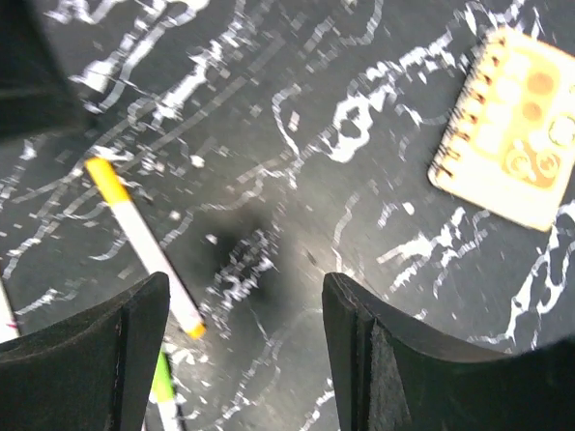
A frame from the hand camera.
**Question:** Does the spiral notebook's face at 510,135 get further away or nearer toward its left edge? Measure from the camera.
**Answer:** Nearer.

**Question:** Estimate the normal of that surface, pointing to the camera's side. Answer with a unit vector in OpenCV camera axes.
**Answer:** [0.11, -0.01, -0.99]

